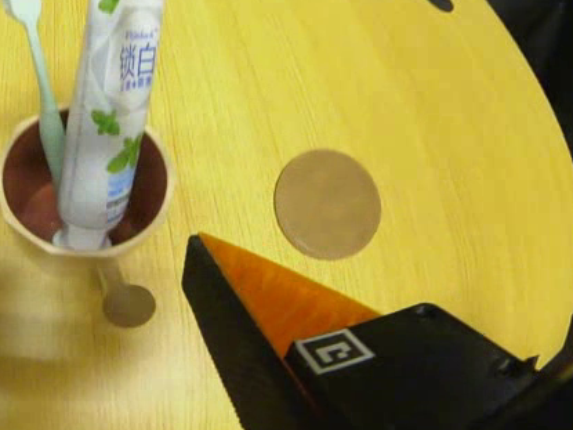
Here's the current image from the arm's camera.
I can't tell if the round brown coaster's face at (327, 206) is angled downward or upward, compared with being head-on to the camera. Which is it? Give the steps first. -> Normal (right, down, forward): (0.45, -0.26, -0.86)
Result: Up.
